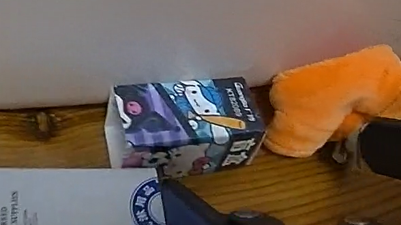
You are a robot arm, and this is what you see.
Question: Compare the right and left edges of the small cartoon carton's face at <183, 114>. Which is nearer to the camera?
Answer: left

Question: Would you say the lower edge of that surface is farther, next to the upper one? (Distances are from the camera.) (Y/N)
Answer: N

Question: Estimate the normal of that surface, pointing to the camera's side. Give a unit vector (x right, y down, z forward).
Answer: [0.30, -0.53, -0.79]

